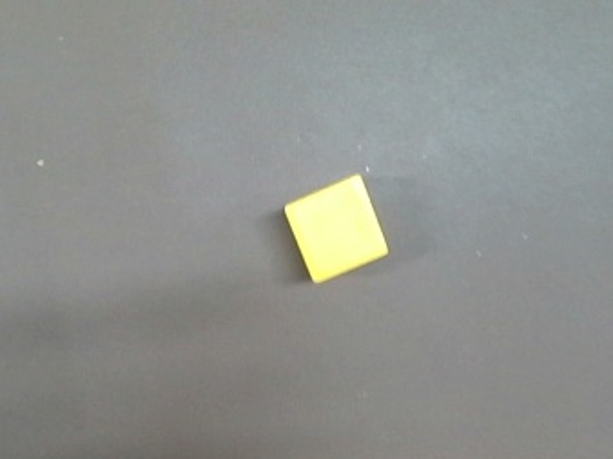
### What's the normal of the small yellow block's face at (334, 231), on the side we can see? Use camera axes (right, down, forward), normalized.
x=-0.10, y=0.08, z=-0.99

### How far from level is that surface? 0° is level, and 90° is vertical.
6°

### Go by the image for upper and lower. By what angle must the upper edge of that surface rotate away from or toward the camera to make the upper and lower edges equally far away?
turn it 5° away from the camera

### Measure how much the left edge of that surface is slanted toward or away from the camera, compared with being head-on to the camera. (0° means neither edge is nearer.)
3° away

